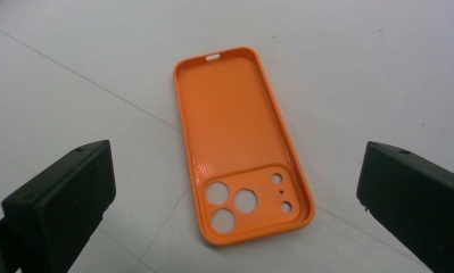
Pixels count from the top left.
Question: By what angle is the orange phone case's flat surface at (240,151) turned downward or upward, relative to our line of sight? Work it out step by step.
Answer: Normal (right, down, forward): (-0.04, -0.40, -0.92)
Result: up by 20 deg

